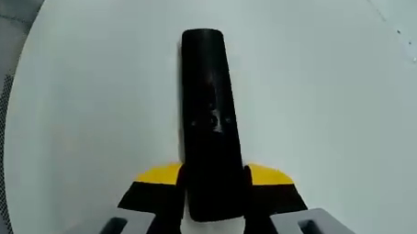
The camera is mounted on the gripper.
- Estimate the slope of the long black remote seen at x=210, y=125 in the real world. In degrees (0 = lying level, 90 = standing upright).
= 1 degree
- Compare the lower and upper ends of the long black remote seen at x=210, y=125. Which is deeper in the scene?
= The upper end
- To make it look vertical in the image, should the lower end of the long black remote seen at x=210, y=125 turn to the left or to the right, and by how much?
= Turn it 4 degrees to the left
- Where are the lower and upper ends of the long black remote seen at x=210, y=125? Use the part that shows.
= x=217, y=220 and x=203, y=29
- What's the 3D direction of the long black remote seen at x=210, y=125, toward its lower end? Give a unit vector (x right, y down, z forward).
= x=0.07, y=0.95, z=-0.30
